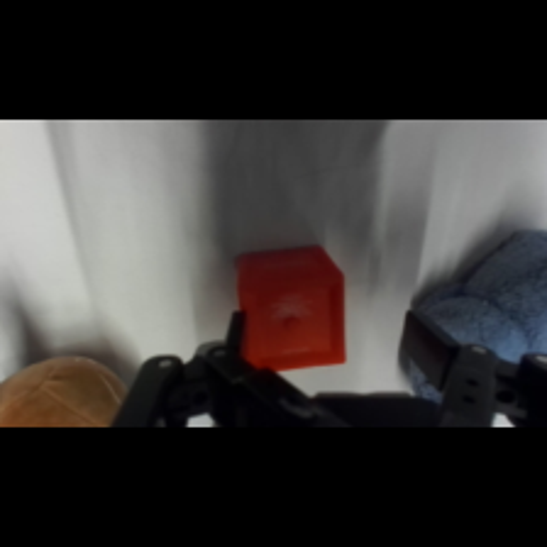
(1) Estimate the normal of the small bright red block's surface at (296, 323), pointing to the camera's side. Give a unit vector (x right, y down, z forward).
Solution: x=0.06, y=0.34, z=-0.94
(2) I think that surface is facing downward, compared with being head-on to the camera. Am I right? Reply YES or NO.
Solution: YES
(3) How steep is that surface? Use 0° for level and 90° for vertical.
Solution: 1°
